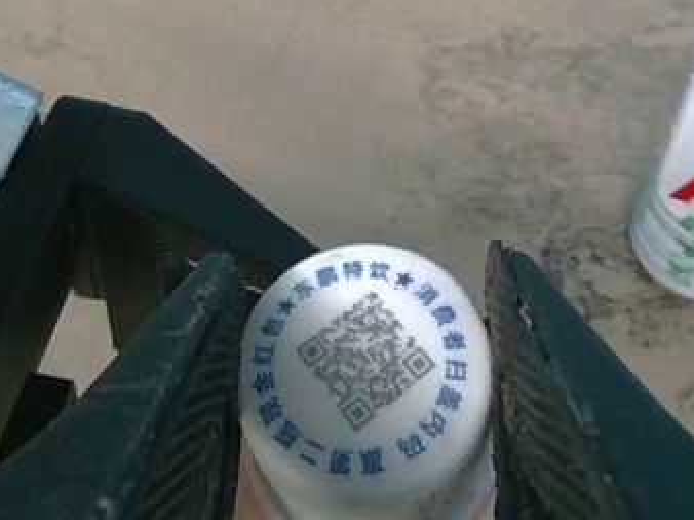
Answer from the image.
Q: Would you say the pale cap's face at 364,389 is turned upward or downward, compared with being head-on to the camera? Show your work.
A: Normal (right, down, forward): (-0.02, -0.41, -0.91)
Result: Upward
